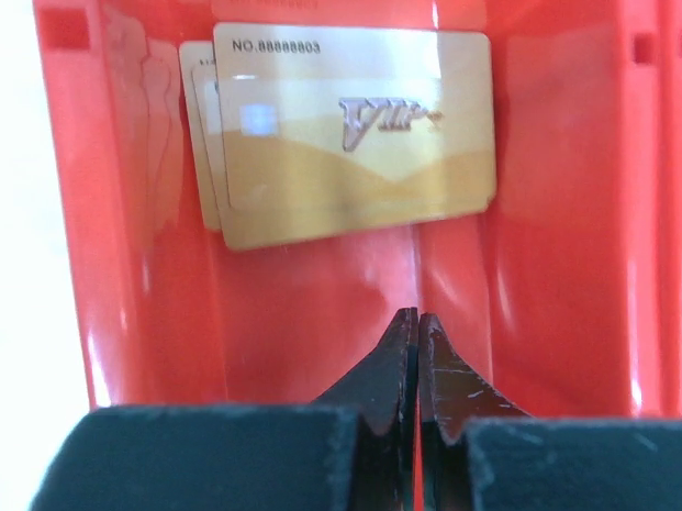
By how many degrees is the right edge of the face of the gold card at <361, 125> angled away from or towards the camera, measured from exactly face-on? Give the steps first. Normal (right, down, forward): (0.16, 0.11, -0.98)
Result: Away by 12°
